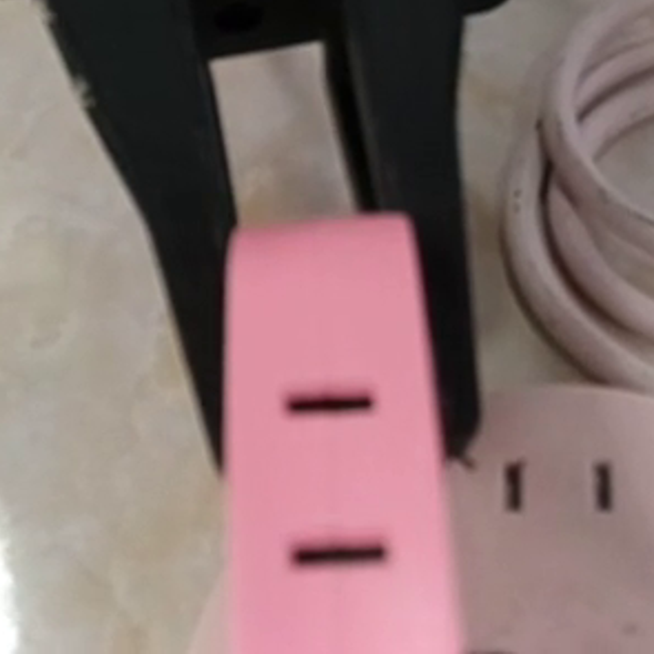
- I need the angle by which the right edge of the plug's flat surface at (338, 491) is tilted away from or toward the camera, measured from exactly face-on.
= 5° toward the camera
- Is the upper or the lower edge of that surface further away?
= the upper edge
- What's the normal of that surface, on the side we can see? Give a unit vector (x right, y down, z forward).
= [-0.09, -0.54, -0.84]
